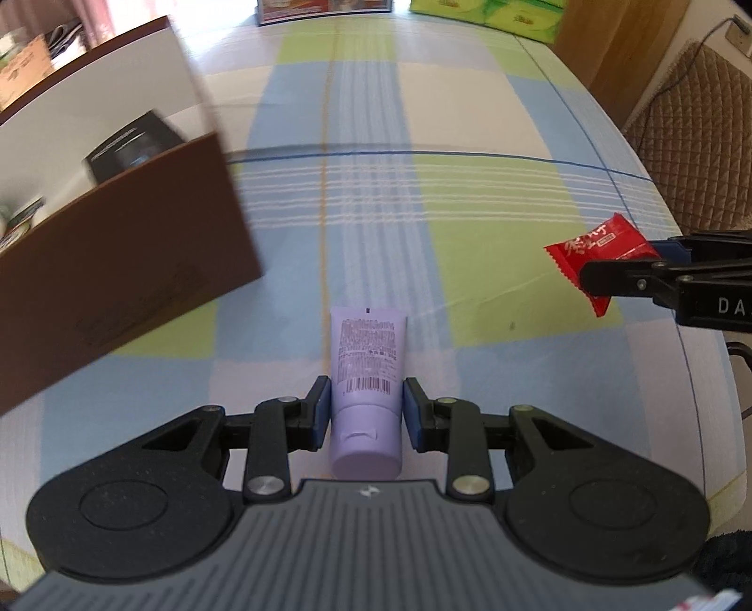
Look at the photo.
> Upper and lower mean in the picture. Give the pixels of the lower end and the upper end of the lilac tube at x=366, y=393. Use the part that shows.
x=366, y=480 and x=366, y=306
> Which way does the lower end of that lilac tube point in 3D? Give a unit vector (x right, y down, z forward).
x=0.02, y=0.76, z=-0.65
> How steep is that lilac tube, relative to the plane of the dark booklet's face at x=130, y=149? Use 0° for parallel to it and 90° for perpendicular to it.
16 deg
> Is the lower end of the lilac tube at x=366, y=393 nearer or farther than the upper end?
Nearer
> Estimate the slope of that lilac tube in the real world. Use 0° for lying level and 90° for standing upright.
17 deg
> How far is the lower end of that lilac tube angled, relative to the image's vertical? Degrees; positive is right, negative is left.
0
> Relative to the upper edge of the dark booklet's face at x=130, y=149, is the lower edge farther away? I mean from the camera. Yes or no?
No
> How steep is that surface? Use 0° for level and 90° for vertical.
1 deg
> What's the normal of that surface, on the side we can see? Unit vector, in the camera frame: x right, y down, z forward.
x=0.08, y=-0.41, z=-0.91
